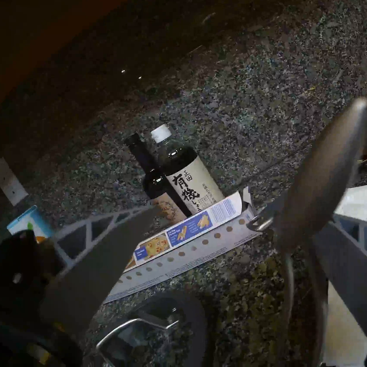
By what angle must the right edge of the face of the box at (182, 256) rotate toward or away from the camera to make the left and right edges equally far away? Turn it 1 degree away from the camera.
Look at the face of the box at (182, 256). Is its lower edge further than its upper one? Yes.
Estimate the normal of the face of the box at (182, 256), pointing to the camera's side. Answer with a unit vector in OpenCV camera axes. [-0.04, 0.49, -0.87]
